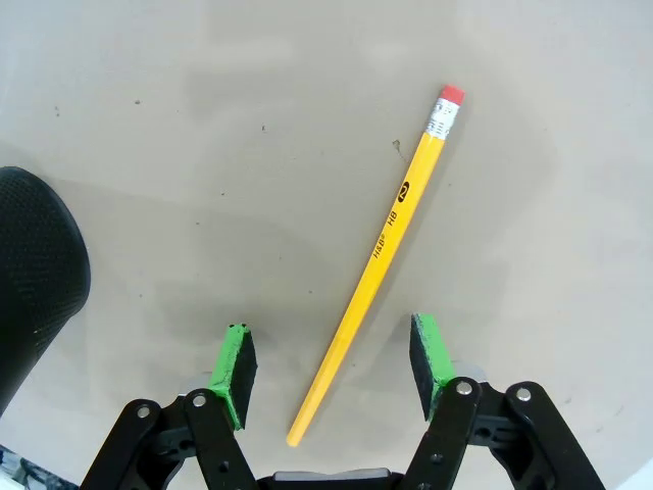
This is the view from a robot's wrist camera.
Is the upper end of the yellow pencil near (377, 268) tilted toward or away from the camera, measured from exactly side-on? toward
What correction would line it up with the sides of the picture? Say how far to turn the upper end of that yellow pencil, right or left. turn it 25° left
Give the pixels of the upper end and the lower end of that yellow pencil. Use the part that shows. (455, 87) and (289, 445)
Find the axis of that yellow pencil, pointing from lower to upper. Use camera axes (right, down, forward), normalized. [0.32, -0.84, -0.43]
